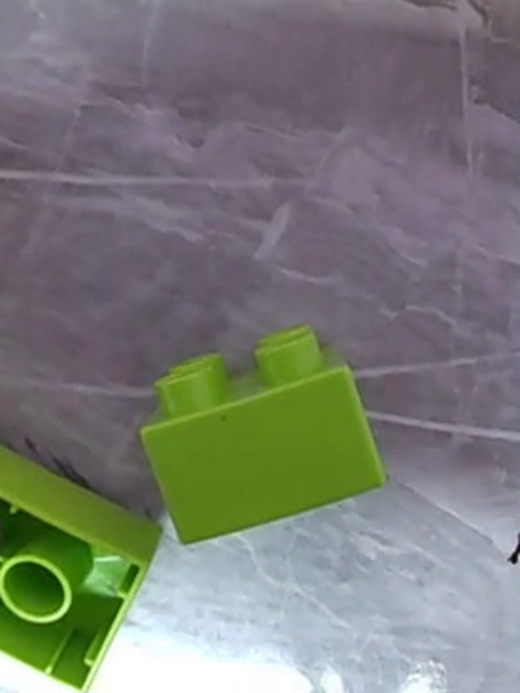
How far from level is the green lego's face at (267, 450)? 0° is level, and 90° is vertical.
1°
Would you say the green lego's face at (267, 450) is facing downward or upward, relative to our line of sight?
Downward
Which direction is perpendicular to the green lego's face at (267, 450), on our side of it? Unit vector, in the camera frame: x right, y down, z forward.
x=-0.01, y=0.13, z=-0.99
